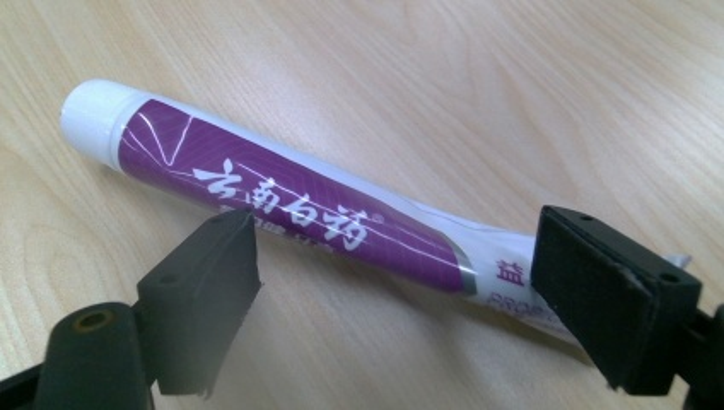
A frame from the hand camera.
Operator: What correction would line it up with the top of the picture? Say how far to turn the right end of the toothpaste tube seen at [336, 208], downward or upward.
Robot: turn it 21 degrees upward
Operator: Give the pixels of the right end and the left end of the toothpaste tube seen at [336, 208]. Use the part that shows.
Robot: [586, 303] and [64, 104]
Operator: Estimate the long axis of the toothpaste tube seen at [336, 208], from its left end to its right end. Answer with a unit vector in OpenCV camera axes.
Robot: [0.93, 0.36, -0.02]
